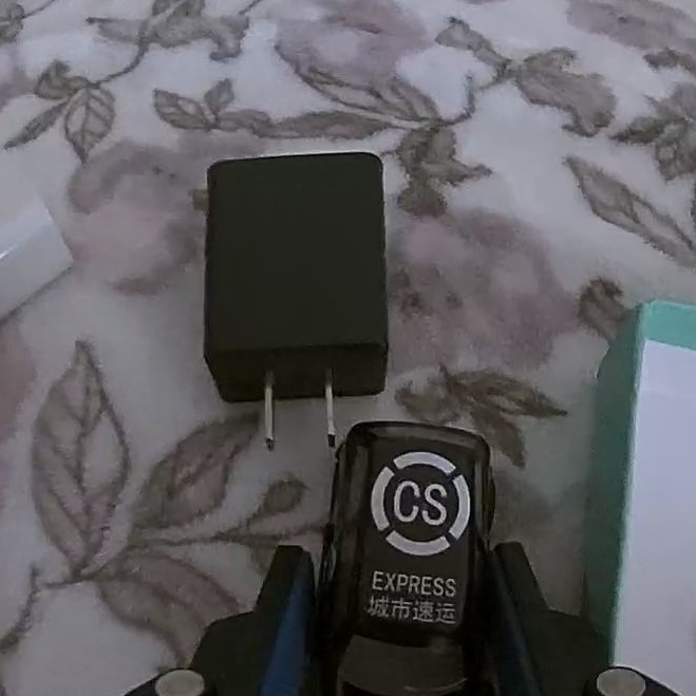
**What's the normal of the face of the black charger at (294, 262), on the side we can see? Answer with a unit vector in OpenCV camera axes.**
(0.03, -0.42, -0.91)

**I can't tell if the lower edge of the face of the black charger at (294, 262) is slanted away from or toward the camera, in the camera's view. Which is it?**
toward the camera

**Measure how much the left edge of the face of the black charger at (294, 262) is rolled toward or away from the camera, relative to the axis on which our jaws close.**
5° toward the camera

